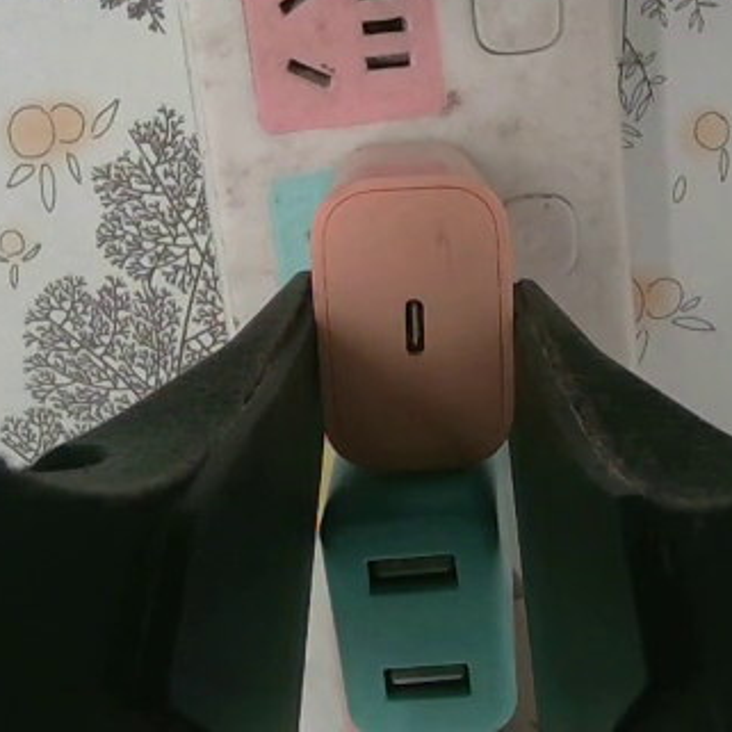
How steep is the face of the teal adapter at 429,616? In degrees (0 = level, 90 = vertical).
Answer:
3 deg
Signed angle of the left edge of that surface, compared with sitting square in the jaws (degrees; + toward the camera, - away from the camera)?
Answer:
3
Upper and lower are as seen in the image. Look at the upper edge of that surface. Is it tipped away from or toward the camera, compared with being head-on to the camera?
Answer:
toward
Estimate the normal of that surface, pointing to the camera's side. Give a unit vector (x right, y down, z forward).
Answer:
x=-0.02, y=0.39, z=-0.92
